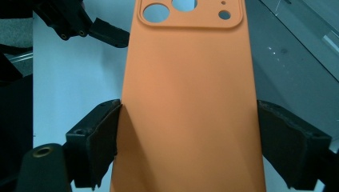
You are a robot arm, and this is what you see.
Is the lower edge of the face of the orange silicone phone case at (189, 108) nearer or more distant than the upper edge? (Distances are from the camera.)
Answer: Nearer
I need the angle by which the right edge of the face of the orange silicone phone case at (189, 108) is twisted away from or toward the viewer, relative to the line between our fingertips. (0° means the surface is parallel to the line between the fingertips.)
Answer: 3° toward
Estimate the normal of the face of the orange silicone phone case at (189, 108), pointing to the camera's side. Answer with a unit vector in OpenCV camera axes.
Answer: [-0.04, -0.23, -0.97]
